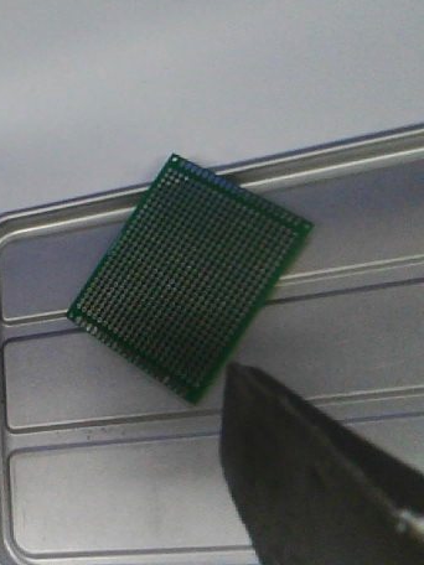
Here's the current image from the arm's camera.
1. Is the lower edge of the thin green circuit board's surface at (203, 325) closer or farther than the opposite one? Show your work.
Normal (right, down, forward): x=-0.01, y=-0.23, z=-0.97
Result: closer
